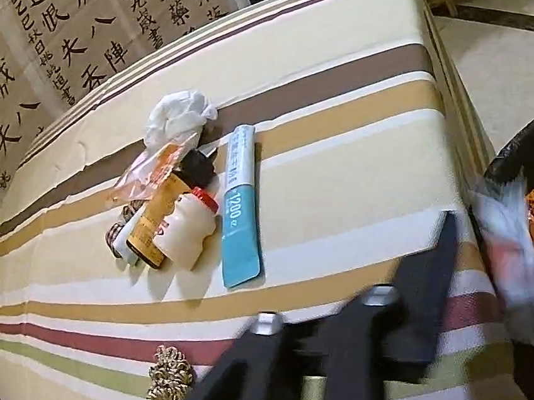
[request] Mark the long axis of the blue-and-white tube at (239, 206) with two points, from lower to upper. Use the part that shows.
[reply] (244, 289) and (243, 124)
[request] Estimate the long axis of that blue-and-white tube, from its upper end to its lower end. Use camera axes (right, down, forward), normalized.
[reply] x=0.02, y=0.83, z=-0.56
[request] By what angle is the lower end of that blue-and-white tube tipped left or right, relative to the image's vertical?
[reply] 0 degrees.
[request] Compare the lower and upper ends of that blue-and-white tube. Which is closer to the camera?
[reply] The lower end.
